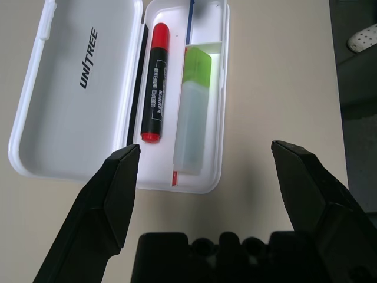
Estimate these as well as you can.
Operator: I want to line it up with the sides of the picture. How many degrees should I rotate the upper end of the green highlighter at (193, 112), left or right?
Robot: Turn it left by 6°
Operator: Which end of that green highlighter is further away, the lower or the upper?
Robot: Upper
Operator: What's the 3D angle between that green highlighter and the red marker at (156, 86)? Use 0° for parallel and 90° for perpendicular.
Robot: 5°
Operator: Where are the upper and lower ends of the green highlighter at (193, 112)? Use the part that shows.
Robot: (199, 48) and (186, 173)
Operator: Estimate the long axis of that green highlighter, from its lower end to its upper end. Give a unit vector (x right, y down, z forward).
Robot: (0.10, -0.98, 0.17)
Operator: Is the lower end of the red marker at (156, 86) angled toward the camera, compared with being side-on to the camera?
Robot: Yep
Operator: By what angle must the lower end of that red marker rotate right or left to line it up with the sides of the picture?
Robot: Turn it right by 7°
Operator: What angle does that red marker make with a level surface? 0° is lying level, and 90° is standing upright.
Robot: 1°
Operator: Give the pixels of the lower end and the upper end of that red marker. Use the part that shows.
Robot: (149, 142) and (163, 23)
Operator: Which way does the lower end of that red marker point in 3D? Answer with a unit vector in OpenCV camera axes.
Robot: (-0.08, 0.97, -0.25)
